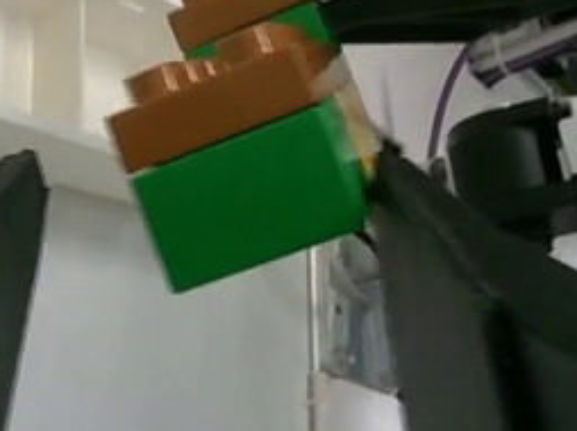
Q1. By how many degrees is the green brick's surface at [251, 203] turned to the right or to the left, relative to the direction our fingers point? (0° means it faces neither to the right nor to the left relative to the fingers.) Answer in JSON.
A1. {"direction": "left", "degrees": 13}

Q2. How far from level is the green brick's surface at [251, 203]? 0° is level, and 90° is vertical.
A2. 68 deg.

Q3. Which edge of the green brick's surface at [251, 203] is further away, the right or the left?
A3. Left.

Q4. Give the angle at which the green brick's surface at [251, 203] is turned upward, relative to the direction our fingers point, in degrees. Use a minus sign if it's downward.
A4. 44

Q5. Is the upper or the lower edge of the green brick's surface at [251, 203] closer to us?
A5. Upper.

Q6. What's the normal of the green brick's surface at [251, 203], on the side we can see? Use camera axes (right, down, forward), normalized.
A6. [-0.10, 0.26, -0.96]

